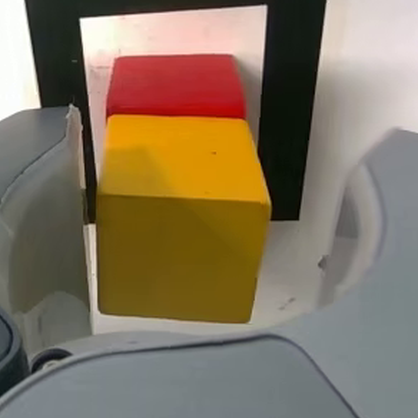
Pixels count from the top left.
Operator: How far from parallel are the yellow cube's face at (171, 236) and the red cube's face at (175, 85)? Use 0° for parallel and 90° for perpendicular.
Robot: 77°
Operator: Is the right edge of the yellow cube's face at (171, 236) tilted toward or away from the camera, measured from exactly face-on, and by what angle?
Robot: 0°
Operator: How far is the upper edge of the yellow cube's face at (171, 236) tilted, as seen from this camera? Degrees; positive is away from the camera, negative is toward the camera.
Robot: -29
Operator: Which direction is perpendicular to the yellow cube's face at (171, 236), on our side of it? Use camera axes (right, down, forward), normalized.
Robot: [0.06, 0.44, -0.90]
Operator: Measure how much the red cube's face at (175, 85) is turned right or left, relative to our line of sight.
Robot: 1° right
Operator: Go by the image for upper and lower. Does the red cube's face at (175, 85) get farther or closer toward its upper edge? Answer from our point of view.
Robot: farther
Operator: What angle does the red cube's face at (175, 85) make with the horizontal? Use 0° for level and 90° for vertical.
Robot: 88°
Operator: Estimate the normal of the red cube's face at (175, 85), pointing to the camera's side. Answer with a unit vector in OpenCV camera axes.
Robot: [0.06, -0.78, -0.62]
